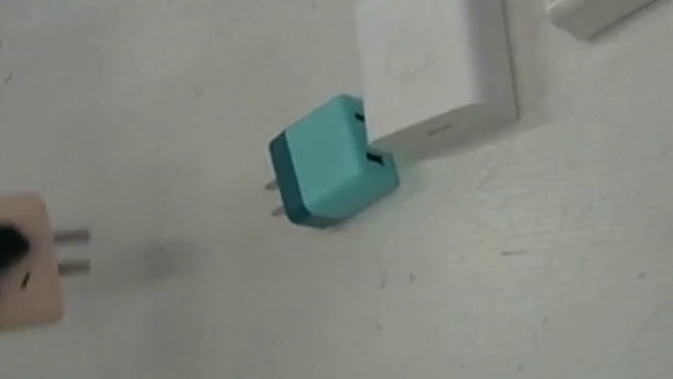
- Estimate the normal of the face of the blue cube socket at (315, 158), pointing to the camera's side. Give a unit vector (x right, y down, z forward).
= x=-0.64, y=-0.14, z=-0.76
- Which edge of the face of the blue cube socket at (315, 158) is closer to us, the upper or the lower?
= The lower edge
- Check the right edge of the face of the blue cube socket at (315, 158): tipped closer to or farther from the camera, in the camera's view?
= Closer to the camera
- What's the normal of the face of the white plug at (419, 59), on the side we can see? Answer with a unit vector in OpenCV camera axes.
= x=-0.67, y=-0.13, z=-0.73
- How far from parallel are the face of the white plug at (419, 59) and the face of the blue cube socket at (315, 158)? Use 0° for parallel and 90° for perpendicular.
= 2°
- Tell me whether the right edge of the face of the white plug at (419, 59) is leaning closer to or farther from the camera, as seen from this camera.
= Closer to the camera
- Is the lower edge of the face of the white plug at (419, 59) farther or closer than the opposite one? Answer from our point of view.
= Closer
